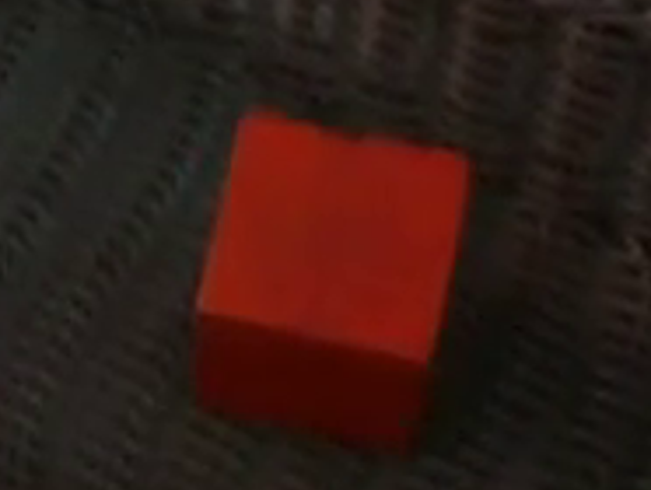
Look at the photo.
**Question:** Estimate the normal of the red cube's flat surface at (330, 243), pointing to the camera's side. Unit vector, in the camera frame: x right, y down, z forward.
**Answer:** x=0.08, y=-0.44, z=-0.89

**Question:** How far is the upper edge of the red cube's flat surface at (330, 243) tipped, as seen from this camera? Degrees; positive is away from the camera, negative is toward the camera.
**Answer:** 26

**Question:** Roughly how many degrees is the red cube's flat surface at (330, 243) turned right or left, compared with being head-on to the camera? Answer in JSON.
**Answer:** {"direction": "right", "degrees": 5}

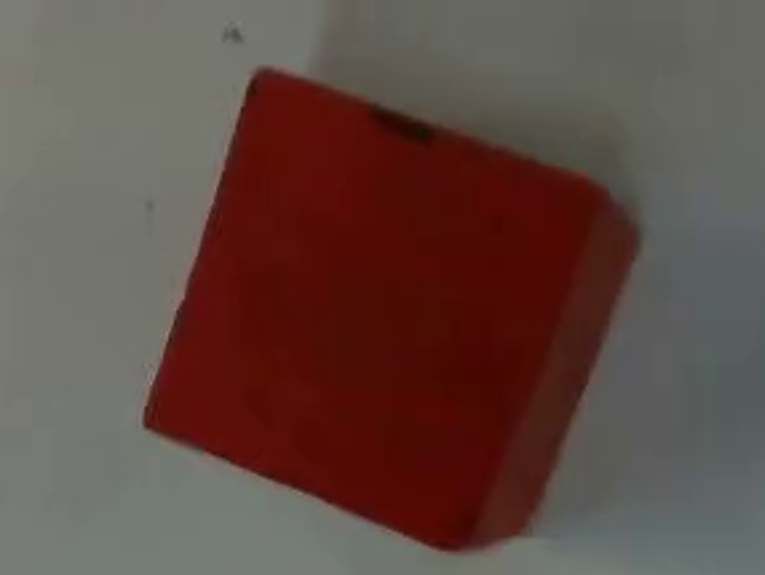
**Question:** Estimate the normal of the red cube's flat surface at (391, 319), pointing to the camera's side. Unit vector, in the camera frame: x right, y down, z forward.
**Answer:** x=-0.24, y=-0.12, z=-0.96

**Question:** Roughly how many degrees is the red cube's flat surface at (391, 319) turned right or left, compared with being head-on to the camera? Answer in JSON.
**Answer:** {"direction": "left", "degrees": 14}

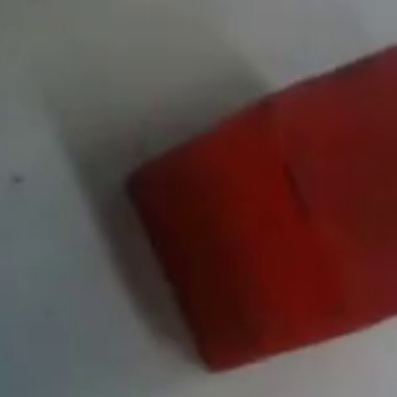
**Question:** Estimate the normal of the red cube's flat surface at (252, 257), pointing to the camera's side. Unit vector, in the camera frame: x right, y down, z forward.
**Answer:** x=-0.72, y=0.29, z=-0.63

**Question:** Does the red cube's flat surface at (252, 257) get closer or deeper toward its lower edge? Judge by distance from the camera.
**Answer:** Deeper.

